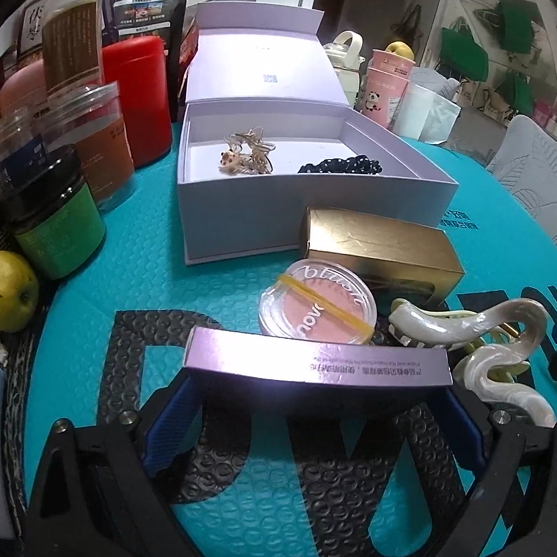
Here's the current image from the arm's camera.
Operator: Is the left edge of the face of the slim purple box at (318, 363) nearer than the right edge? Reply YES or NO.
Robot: YES
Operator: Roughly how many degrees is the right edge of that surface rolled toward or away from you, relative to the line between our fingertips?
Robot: 11° away
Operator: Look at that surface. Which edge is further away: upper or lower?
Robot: upper
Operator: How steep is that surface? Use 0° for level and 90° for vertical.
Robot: 6°
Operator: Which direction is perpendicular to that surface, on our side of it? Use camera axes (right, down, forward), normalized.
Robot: (0.10, -0.58, -0.81)
